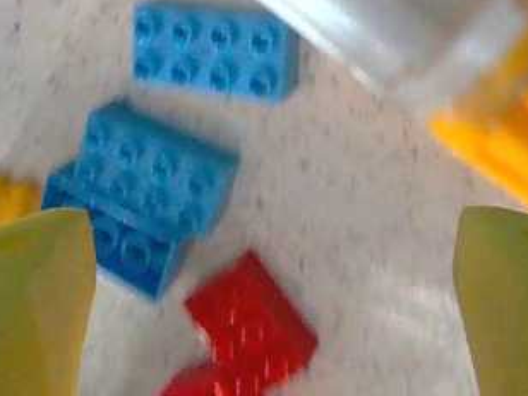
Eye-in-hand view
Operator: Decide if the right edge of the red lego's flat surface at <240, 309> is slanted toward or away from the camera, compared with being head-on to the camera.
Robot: Toward the camera
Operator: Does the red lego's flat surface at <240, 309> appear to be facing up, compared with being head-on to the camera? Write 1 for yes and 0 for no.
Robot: 0
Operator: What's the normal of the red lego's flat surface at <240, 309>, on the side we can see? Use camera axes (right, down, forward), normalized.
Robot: (-0.29, 0.33, -0.90)
